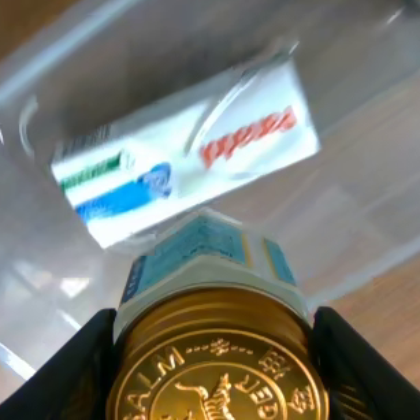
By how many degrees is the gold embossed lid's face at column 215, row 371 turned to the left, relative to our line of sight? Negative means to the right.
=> -1
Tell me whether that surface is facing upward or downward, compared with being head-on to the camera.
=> down
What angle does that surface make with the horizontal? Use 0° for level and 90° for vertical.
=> 20 deg
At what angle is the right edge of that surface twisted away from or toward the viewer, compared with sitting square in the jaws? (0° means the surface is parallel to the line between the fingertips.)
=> away by 1 deg
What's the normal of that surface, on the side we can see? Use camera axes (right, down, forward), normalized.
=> [-0.01, 0.17, -0.99]
